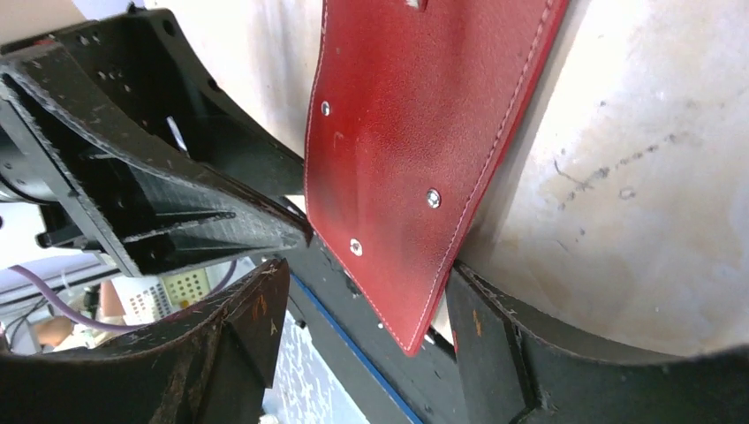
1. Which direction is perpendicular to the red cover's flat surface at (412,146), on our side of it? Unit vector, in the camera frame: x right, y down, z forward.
x=-0.78, y=0.25, z=-0.57
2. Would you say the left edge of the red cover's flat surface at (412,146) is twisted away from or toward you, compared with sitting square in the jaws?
Away.
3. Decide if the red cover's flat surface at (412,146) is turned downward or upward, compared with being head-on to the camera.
Down.
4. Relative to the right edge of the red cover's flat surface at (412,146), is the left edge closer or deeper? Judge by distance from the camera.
Deeper.
